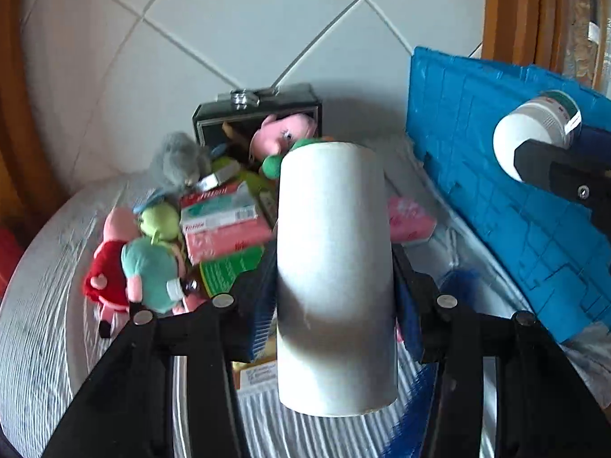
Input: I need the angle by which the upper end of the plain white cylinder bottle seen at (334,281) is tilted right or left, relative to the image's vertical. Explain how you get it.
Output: Ends: upper (332,141); lower (336,417)
Result: Left by 1 degree
